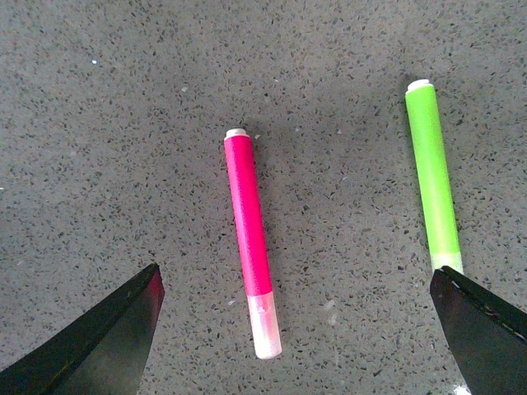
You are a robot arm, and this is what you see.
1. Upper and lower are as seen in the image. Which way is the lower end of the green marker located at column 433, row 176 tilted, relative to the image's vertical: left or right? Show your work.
Ends: lower column 449, row 273; upper column 416, row 80
Result: Right
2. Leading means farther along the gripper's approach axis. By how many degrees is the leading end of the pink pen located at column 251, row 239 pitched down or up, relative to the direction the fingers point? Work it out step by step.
Ends: upper column 234, row 129; lower column 269, row 358
Axis, lower to upper (right, down, forward): x=-0.15, y=-0.98, z=0.09
Fingers: x=0.01, y=-0.49, z=0.87
Result: 55 degrees up
